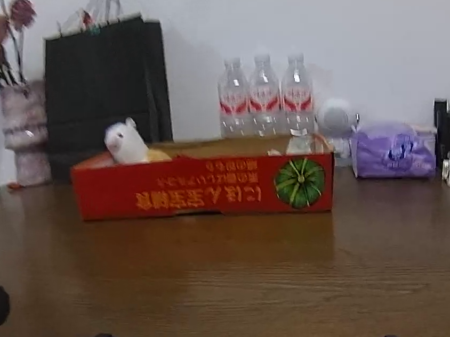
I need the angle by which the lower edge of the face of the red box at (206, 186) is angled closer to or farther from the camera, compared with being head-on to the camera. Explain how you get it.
Normal (right, down, forward): x=-0.14, y=0.23, z=-0.96
Result: farther by 16 deg
